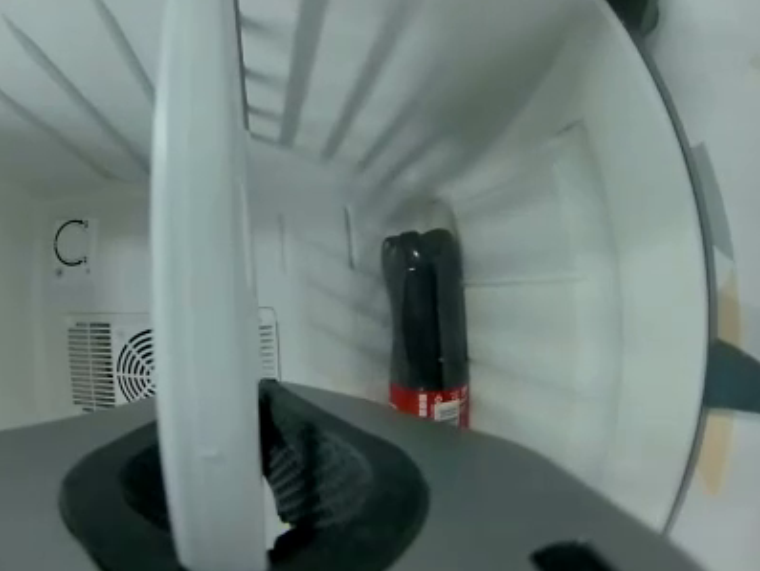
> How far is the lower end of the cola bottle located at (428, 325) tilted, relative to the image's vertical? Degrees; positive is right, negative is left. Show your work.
Ends: lower (426, 425); upper (420, 229)
Result: 2
